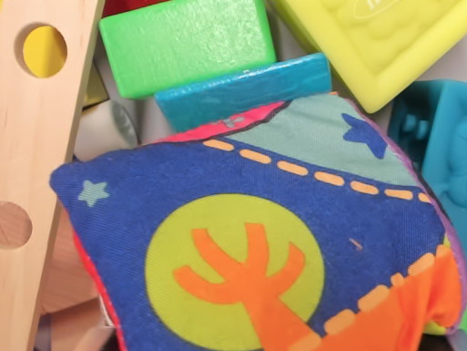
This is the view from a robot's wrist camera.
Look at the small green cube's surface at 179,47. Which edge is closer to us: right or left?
the right edge

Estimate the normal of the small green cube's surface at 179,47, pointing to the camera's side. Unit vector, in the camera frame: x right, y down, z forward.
(-0.09, 0.13, -0.99)

